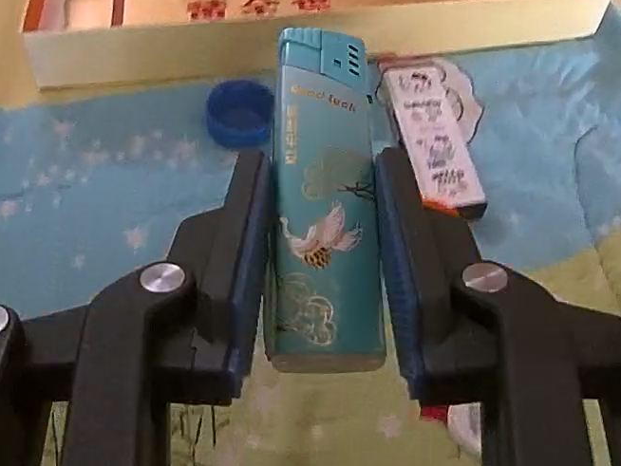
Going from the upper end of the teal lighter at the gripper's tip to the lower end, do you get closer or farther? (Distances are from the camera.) closer
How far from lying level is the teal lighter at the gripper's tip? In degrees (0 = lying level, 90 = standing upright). 14°
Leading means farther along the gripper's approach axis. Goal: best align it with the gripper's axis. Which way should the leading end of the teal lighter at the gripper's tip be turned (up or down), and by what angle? turn it down by 37°
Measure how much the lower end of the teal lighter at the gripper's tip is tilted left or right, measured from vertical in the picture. right by 2°
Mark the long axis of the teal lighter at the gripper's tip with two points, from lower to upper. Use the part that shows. (x=333, y=371) and (x=321, y=28)
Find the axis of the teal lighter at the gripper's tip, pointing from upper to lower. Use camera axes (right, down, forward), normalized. (0.02, 0.96, -0.28)
